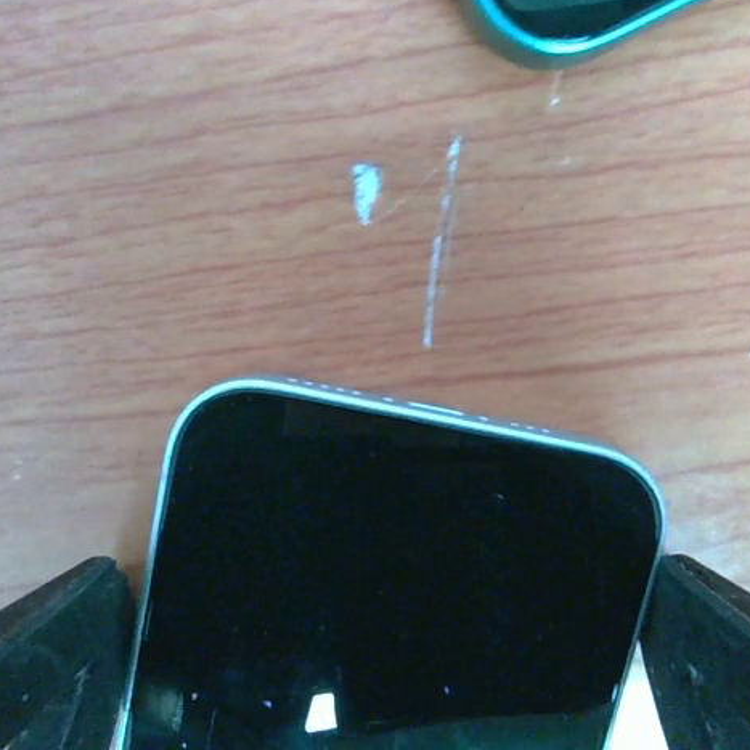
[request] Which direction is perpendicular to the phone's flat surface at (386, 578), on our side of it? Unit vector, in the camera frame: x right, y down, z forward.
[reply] (0.01, 0.11, -0.99)
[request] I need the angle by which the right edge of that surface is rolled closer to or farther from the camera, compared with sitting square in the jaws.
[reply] 1° farther from the camera
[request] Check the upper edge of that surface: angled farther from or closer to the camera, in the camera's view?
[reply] Closer to the camera
